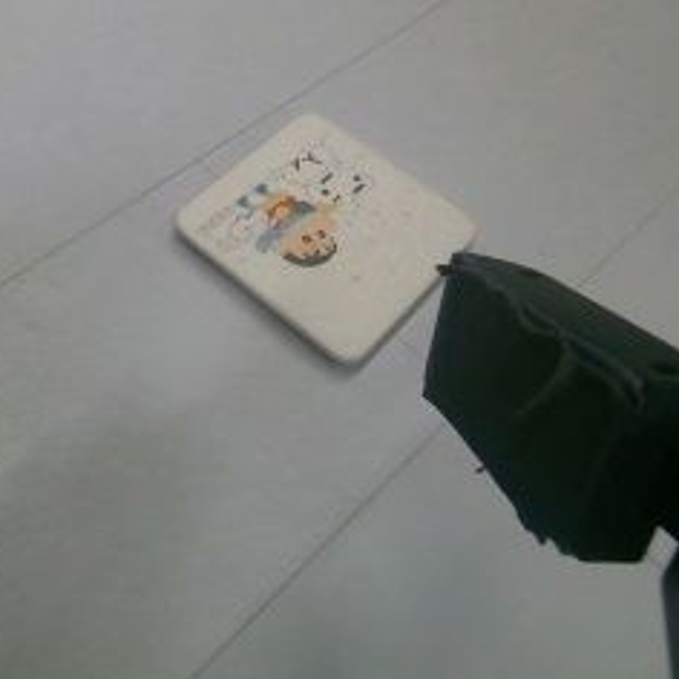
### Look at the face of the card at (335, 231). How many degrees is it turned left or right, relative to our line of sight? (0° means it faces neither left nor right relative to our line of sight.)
Right by 19°

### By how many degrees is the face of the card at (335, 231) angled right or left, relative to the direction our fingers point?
Right by 2°

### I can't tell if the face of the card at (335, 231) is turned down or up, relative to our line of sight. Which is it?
Up

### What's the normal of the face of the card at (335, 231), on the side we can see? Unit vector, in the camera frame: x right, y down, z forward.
(0.28, -0.46, -0.84)

